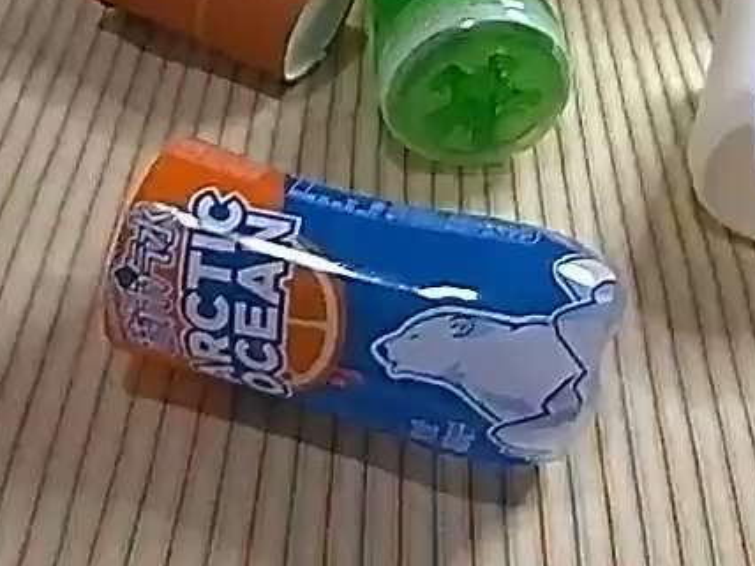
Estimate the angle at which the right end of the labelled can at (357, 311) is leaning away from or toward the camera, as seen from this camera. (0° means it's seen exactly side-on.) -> toward by 8 degrees
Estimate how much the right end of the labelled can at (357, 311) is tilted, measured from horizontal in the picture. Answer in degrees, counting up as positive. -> -16
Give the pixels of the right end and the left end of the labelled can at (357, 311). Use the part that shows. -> (604, 371) and (116, 231)
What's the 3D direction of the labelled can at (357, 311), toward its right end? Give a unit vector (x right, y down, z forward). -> (0.95, 0.29, -0.12)
